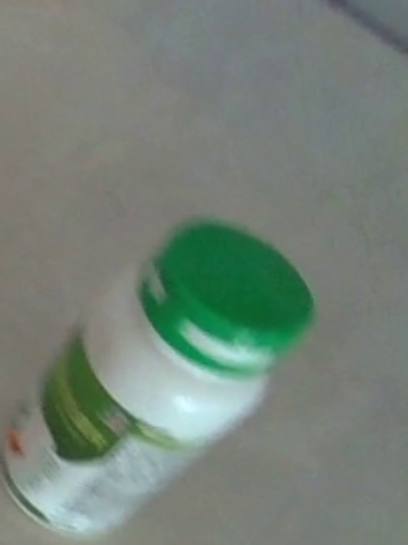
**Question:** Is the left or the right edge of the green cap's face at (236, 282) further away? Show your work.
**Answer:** Normal (right, down, forward): [0.48, -0.66, -0.58]
Result: right

